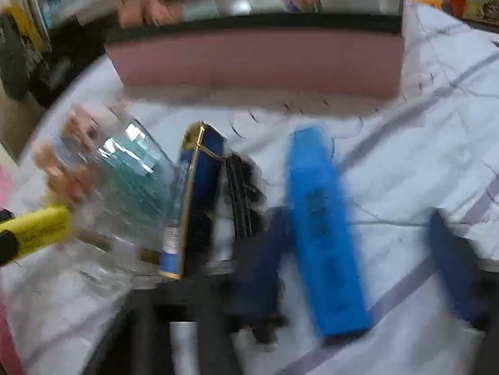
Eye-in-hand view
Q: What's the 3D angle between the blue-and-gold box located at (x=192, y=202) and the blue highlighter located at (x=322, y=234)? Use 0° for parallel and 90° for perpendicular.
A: 13 degrees
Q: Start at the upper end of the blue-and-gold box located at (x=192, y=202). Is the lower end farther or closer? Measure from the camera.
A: Closer
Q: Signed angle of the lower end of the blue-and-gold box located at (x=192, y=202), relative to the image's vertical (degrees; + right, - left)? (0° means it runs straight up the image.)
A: -9
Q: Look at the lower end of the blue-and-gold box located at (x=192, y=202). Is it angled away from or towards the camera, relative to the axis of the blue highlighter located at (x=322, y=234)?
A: Away from the camera
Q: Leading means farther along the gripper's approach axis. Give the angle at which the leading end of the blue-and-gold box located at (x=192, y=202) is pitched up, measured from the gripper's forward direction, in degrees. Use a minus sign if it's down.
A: 44
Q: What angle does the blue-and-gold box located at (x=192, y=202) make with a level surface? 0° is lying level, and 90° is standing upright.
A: 11 degrees
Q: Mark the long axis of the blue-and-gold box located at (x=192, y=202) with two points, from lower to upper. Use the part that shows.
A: (x=183, y=281) and (x=209, y=124)
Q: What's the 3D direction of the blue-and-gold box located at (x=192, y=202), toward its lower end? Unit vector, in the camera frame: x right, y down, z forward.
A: [-0.12, 0.92, -0.37]
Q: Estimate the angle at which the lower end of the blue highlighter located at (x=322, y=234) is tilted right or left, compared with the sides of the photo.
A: Right by 12 degrees
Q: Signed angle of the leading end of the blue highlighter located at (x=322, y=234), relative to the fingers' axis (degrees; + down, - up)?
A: -37
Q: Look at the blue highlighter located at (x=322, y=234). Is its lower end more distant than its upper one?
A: No
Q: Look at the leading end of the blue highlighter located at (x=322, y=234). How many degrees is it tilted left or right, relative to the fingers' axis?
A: Left by 18 degrees
